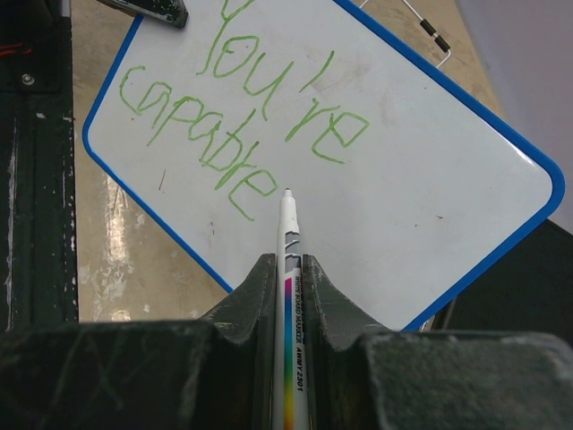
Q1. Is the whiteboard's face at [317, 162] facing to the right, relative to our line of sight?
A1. No.

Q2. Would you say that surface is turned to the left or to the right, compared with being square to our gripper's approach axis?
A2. Left.

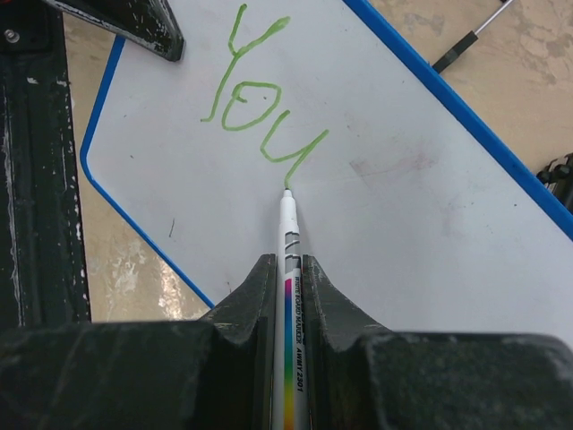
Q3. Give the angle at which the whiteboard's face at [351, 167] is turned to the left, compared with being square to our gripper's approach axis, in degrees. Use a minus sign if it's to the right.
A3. 27

